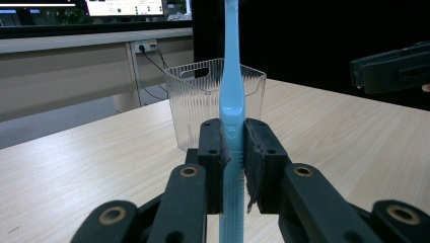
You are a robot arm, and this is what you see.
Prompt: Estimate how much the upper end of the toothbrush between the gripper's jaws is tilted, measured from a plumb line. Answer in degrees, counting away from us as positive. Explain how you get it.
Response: Ends: upper (232, 0); lower (233, 242)
Axis, lower to upper (right, down, forward): [-0.01, -1.00, -0.07]
Up: [-0.02, -0.90, -0.43]
Result: 22

